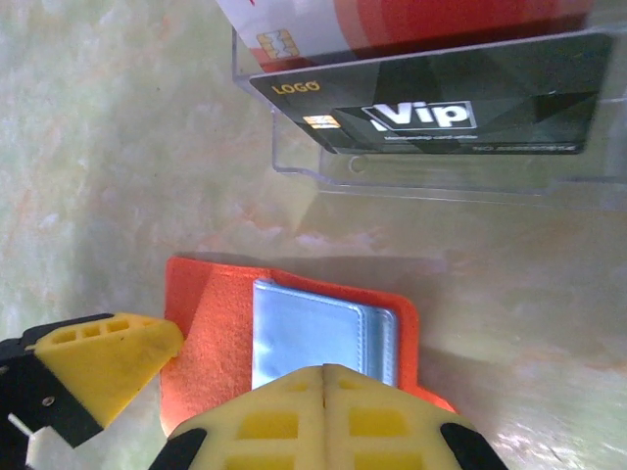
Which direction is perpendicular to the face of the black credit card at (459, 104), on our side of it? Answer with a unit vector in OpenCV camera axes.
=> (-0.21, 0.97, -0.13)
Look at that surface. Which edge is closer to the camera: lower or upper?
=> the upper edge
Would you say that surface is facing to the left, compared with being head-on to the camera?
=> yes
